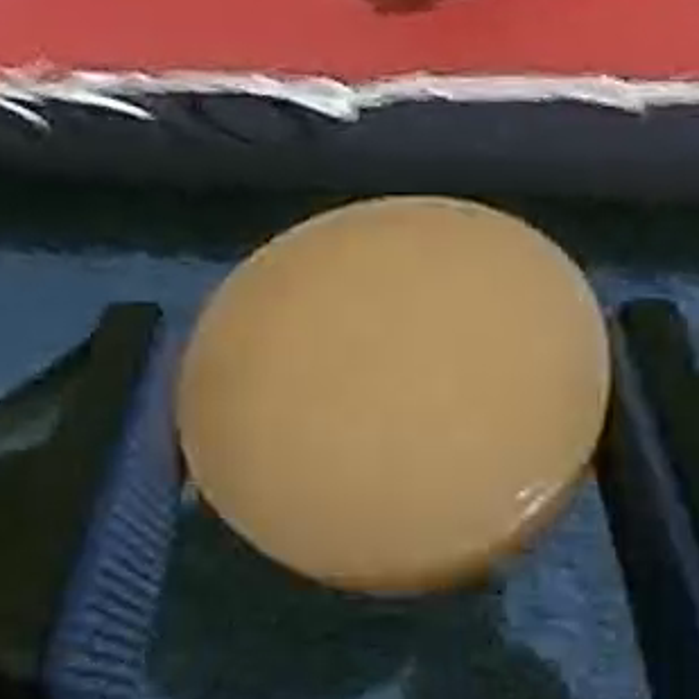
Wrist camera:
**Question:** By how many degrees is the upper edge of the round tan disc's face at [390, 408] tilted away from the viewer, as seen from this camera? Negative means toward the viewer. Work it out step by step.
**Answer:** Normal (right, down, forward): (-0.21, -0.47, -0.86)
Result: 26

